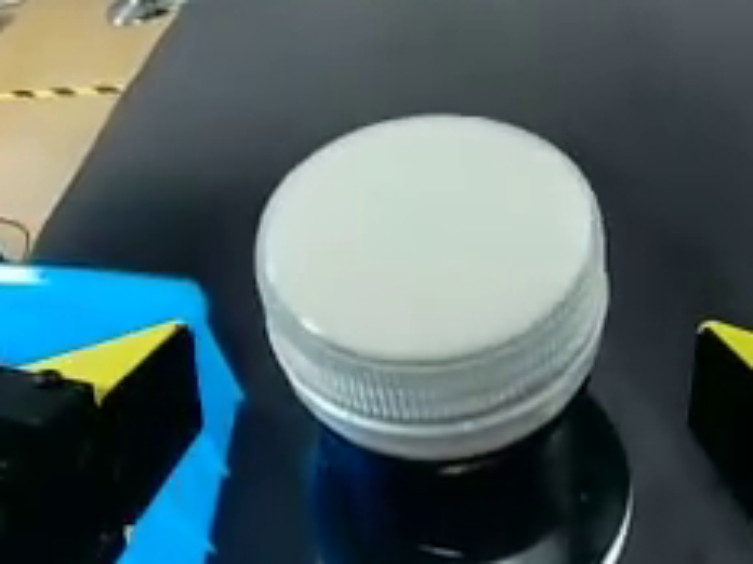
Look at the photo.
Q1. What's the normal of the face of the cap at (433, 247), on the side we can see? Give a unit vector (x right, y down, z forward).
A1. [-0.16, -0.59, -0.80]

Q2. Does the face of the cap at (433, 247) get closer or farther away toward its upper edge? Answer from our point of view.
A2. Farther away

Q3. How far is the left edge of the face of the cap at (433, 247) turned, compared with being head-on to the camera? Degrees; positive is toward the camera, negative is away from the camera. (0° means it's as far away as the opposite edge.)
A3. -7

